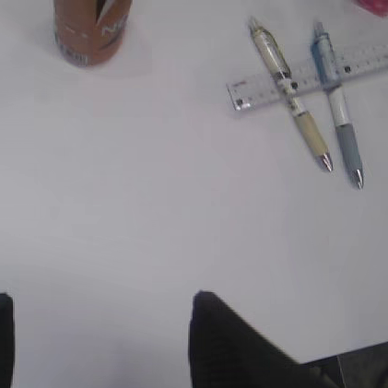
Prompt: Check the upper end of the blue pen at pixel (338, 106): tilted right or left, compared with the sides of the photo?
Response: left

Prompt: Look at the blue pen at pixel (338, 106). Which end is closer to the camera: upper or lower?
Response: lower

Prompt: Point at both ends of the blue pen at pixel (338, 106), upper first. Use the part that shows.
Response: (315, 23) and (360, 188)

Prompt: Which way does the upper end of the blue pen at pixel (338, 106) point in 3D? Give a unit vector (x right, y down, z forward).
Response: x=-0.22, y=-0.97, z=0.08

